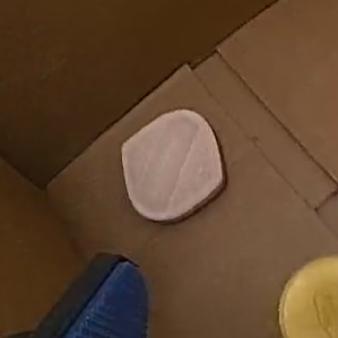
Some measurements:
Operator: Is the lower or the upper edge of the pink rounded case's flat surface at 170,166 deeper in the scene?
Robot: the upper edge
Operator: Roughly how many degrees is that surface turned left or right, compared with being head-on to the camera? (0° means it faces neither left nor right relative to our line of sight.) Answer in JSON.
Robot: {"direction": "left", "degrees": 23}
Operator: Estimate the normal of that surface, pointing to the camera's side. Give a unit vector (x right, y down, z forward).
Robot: x=-0.37, y=-0.31, z=-0.88
